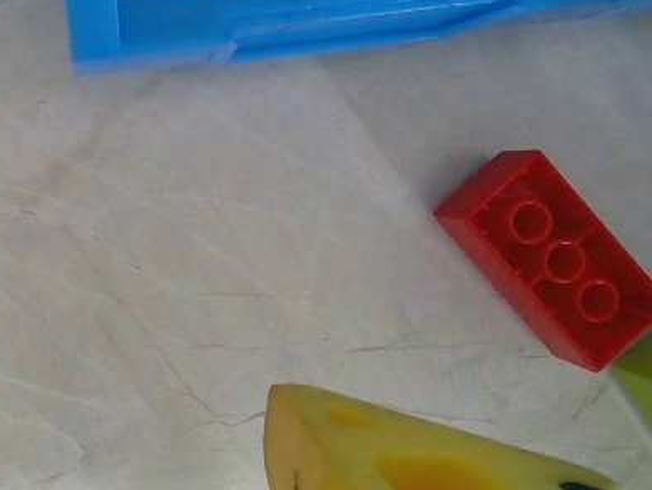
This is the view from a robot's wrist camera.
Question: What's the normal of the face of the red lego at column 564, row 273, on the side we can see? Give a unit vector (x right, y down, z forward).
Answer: x=0.32, y=0.07, z=-0.94

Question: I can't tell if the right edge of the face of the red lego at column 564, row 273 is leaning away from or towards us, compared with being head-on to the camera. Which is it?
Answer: away from us

